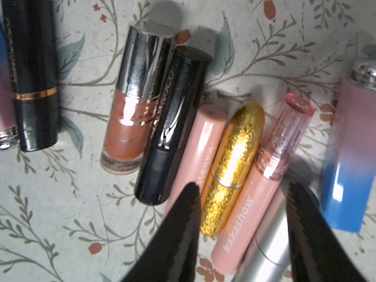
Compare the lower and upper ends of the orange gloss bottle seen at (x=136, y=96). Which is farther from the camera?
lower
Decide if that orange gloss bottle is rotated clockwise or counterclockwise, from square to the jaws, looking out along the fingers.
CW
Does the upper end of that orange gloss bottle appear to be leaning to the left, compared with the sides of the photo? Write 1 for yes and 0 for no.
0
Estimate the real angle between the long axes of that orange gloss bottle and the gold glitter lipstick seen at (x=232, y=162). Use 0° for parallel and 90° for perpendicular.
2°
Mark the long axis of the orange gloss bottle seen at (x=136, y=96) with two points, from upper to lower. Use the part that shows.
(x=154, y=28) and (x=115, y=172)
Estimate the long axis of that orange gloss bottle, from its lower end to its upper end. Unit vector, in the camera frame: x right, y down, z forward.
x=0.26, y=-0.83, z=-0.49
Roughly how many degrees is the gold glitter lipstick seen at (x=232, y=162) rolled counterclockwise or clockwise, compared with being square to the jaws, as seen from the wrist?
20° CW
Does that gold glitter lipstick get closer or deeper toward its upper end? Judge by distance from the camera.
closer
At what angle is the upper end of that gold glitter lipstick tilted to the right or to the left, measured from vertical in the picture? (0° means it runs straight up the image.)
20° right
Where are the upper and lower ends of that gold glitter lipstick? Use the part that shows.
(x=254, y=100) and (x=205, y=236)
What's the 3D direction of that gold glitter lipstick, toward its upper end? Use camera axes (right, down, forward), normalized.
x=0.26, y=-0.81, z=-0.52
